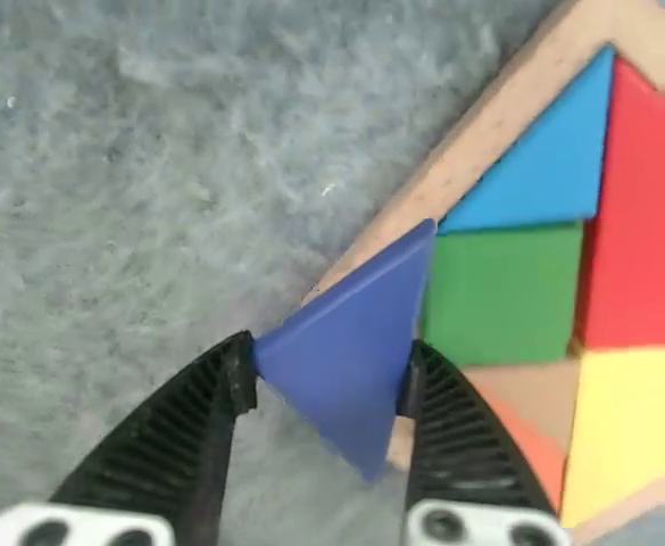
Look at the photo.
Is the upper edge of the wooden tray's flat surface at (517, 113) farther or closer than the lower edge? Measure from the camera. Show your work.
Normal (right, down, forward): [-0.03, 0.43, -0.90]
Result: closer

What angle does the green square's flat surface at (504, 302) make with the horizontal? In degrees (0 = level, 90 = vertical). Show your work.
Normal (right, down, forward): [0.00, 0.46, -0.89]
Up: [-0.01, 0.48, -0.88]
Result: 1 degree

